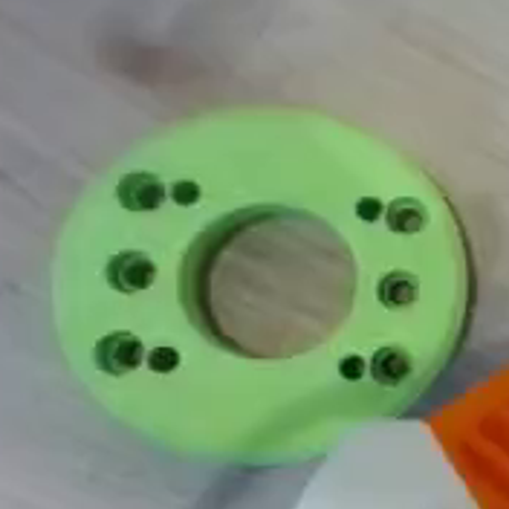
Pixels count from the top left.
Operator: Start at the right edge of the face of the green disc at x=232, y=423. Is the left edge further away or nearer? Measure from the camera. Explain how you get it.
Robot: Normal (right, down, forward): [-0.18, -0.10, -0.98]
Result: Further away
